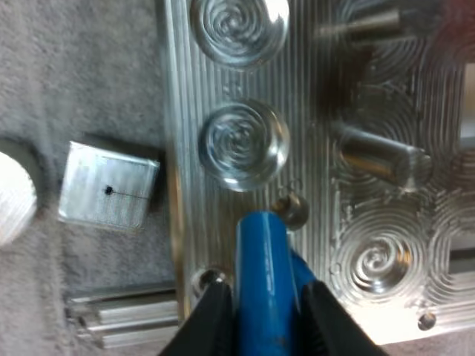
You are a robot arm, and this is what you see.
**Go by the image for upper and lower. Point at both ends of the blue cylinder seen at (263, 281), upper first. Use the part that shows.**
(262, 212) and (264, 355)

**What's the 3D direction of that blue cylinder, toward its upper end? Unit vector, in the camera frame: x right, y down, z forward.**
(0.04, -0.44, 0.90)

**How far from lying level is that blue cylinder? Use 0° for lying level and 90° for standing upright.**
72 deg

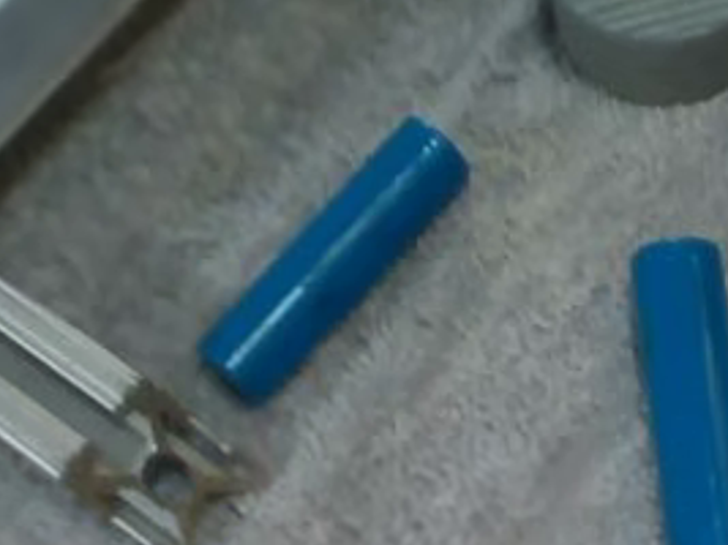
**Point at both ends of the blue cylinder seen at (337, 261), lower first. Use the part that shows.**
(223, 383) and (449, 140)

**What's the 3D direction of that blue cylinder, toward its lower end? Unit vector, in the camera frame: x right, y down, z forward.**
(-0.66, 0.73, -0.18)

